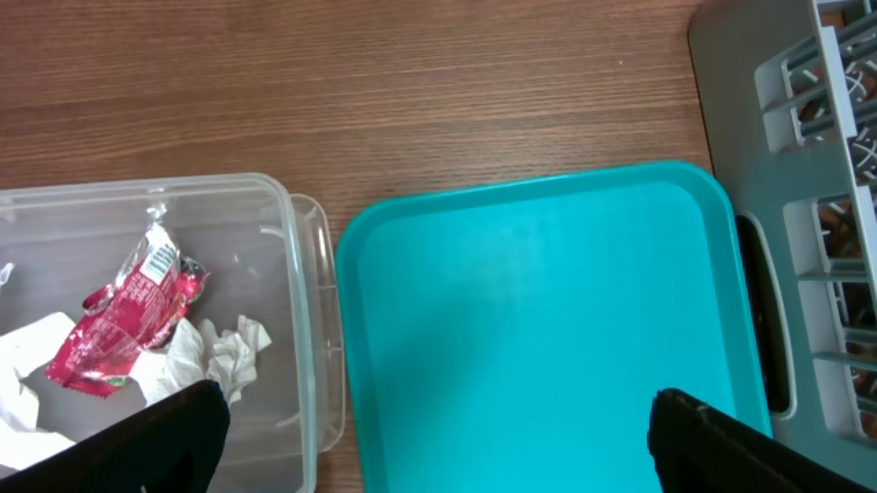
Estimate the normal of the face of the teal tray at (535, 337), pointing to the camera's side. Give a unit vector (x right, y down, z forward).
[0.03, -0.06, -1.00]
